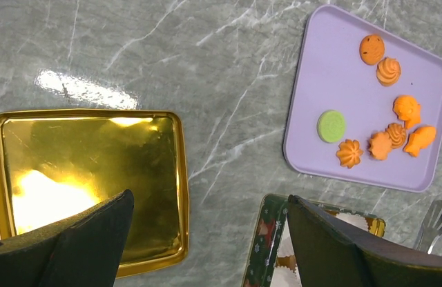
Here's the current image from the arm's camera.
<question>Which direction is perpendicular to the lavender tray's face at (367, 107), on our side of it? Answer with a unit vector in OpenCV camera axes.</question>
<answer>(0.35, 0.03, -0.93)</answer>
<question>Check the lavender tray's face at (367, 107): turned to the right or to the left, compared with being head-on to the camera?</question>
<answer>right</answer>
